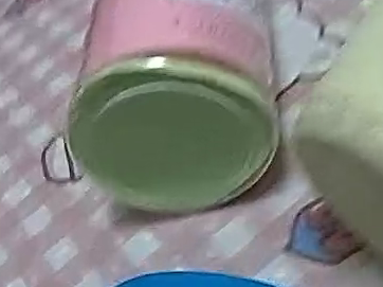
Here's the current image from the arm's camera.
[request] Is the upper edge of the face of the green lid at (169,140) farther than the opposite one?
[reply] no
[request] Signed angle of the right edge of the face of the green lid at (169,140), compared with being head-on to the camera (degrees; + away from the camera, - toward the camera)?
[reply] -4
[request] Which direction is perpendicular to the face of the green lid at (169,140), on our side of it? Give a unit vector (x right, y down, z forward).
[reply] (-0.03, 0.67, -0.74)
